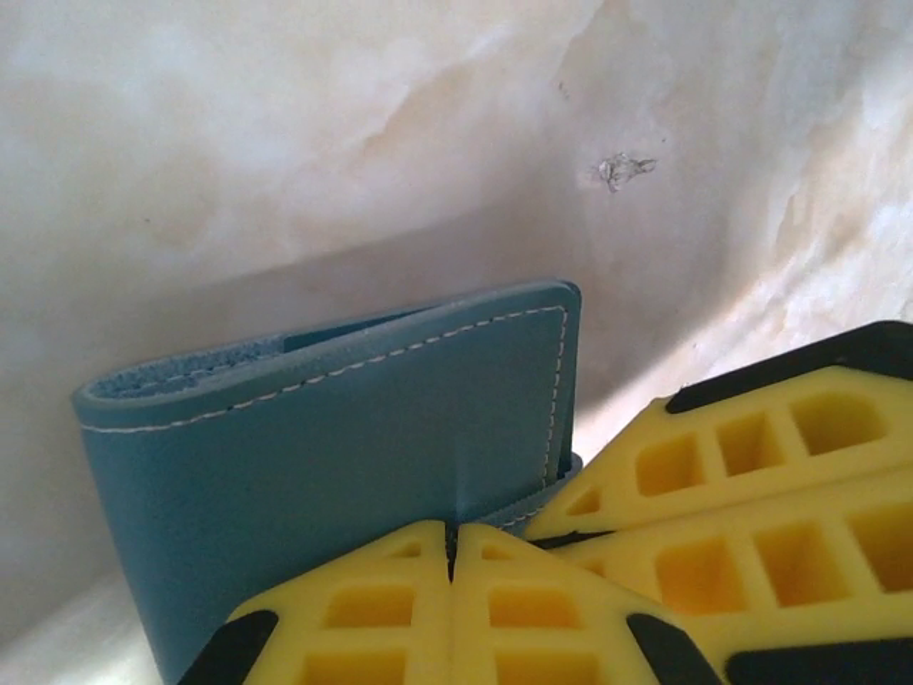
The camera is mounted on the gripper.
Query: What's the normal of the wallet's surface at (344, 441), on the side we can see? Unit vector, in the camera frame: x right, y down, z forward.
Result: x=0.57, y=0.31, z=-0.76
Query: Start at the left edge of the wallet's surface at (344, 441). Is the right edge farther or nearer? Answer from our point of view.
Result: Farther.
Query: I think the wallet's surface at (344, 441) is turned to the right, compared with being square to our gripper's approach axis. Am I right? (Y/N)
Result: Y
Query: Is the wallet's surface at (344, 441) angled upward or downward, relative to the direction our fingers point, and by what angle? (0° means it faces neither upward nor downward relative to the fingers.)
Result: Upward by 4 degrees.
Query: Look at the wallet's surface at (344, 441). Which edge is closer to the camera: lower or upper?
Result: The upper edge.
